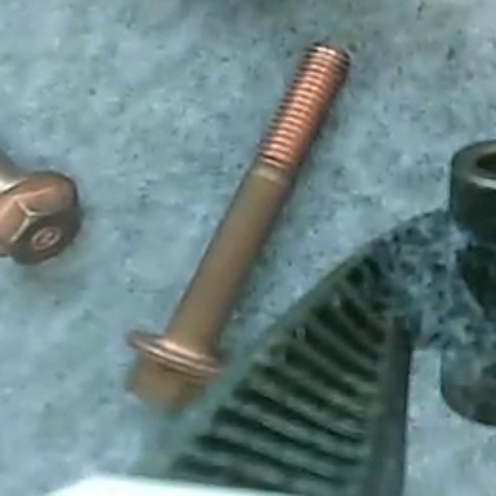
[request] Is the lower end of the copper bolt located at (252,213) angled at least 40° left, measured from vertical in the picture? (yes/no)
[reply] No
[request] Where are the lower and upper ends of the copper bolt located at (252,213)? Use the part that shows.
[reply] (158,403) and (335,46)
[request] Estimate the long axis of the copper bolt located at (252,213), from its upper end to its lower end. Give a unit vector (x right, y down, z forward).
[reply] x=-0.40, y=0.91, z=0.02
